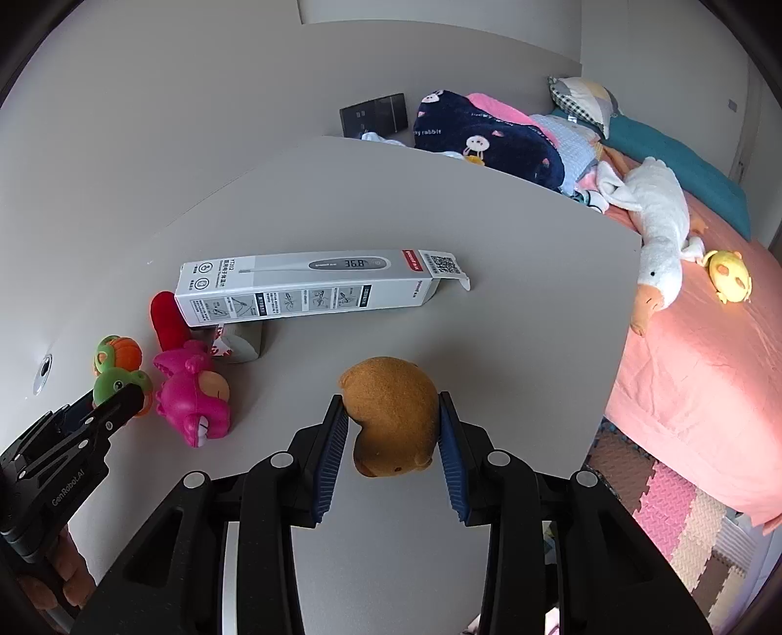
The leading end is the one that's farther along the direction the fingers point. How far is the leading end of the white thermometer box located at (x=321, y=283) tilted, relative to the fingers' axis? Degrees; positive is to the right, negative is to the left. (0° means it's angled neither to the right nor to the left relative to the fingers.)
70
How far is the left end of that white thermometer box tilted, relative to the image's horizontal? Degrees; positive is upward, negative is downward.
-5
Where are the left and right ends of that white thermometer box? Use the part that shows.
(x=175, y=301) and (x=469, y=273)
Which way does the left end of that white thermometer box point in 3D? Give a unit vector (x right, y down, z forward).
[-0.94, 0.11, -0.32]
